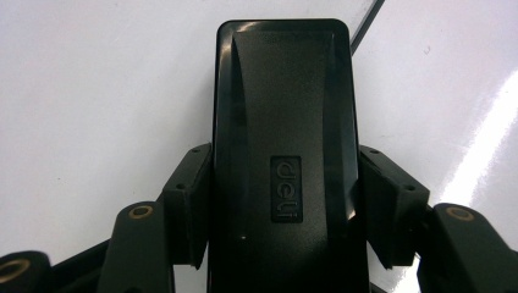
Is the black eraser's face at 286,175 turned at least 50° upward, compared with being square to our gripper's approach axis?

no

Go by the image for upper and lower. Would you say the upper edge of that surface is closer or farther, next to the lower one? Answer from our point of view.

farther

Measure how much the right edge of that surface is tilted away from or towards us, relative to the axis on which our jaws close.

1° towards

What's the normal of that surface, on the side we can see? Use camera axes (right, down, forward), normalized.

[-0.02, -0.24, -0.97]

